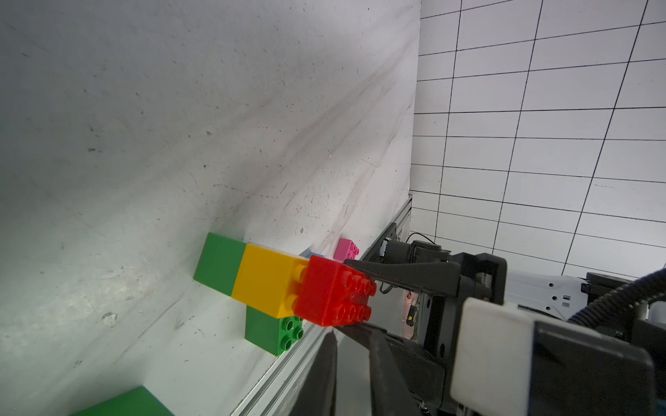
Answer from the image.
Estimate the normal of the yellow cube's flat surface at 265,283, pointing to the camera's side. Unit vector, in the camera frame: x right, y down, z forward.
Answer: (-0.42, -0.27, -0.87)
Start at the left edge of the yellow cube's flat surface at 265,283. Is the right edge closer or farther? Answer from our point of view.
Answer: Closer
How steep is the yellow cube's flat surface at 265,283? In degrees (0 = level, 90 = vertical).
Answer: 89°
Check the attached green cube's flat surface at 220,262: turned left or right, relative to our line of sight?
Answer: Left
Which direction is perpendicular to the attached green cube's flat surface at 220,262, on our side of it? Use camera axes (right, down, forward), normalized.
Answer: (-0.41, -0.24, -0.88)
